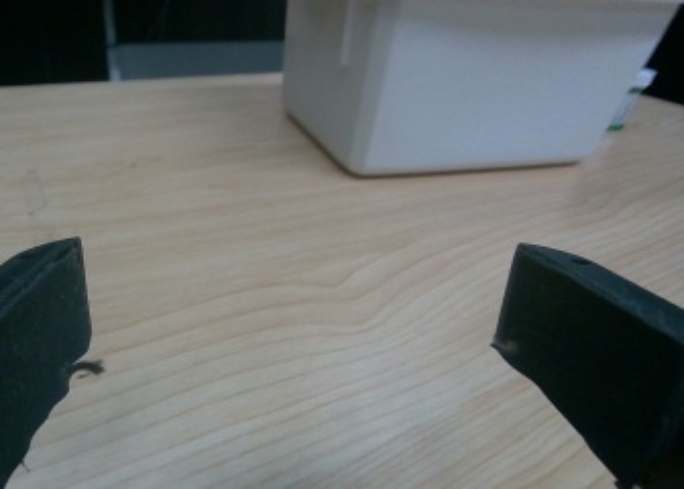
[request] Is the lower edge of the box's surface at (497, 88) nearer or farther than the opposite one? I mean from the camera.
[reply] Farther
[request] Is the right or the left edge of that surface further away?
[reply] Right
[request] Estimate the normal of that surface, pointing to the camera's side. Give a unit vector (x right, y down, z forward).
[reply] (0.40, 0.59, -0.70)
